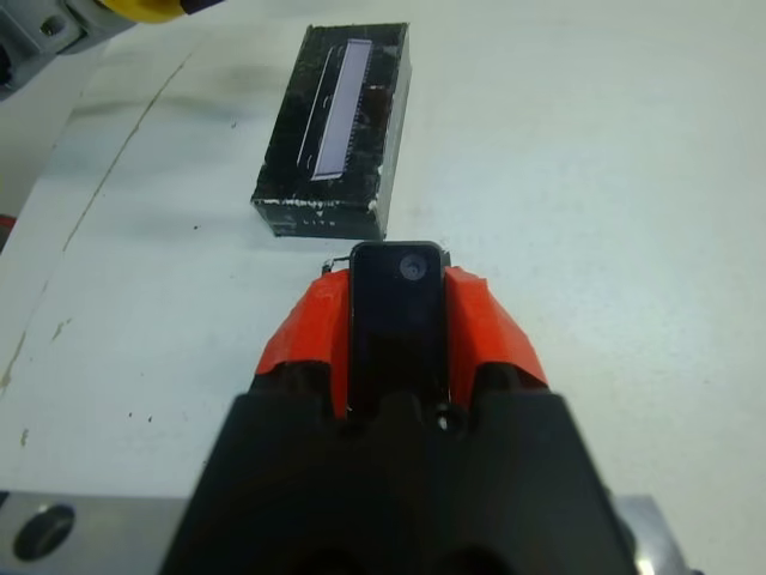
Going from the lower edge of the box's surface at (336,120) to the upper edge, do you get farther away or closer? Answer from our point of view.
Farther away.
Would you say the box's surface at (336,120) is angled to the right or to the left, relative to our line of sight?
Left.
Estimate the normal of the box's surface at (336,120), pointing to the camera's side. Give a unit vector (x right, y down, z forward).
(-0.12, -0.41, -0.90)
